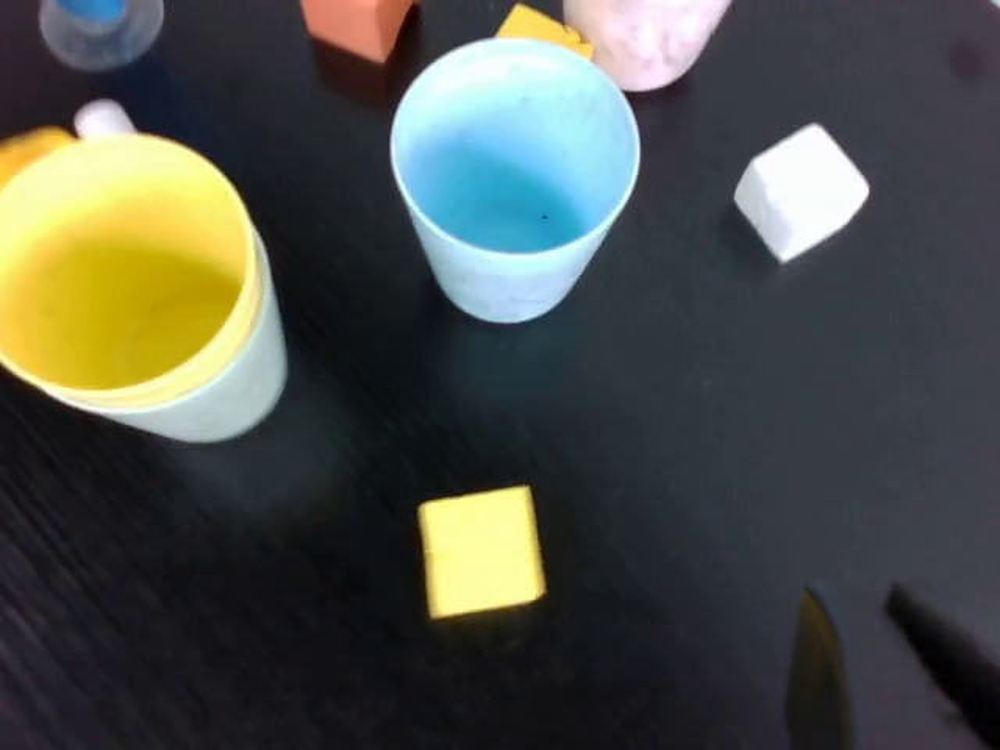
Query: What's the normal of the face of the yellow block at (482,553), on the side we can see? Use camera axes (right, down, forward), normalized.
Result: x=0.08, y=-0.30, z=-0.95
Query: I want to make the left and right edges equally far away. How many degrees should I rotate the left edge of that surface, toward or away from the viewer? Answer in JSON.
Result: {"turn": "away", "degrees": 4}
